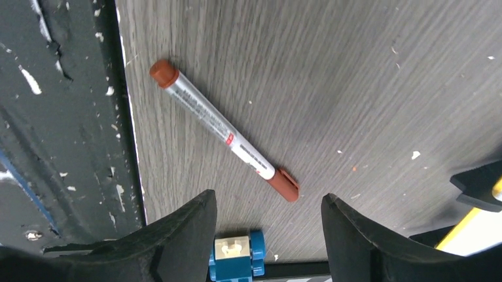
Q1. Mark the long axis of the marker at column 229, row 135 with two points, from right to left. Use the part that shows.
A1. column 297, row 198 and column 153, row 64

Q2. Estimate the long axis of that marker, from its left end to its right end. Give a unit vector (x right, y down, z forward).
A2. (0.50, 0.51, 0.70)

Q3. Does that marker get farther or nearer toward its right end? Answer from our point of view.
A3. Farther.

